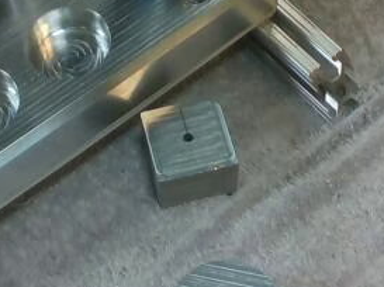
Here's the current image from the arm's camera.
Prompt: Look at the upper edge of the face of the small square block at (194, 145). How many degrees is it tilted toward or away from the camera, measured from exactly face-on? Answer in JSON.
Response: {"direction": "away", "degrees": 29}

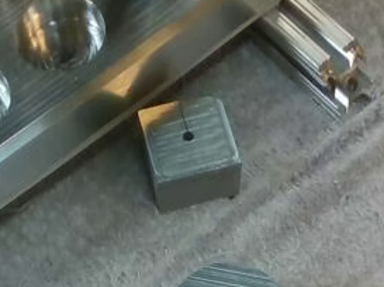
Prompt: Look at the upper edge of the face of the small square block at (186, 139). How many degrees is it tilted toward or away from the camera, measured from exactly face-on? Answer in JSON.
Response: {"direction": "away", "degrees": 32}

